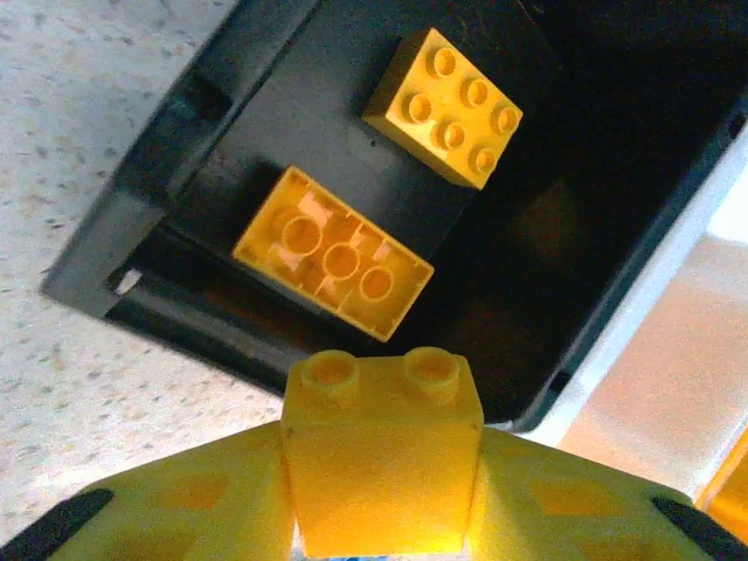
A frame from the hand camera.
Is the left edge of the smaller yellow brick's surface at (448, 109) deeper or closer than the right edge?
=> closer
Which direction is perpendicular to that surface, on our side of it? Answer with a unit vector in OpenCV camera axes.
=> (0.39, 0.32, -0.87)
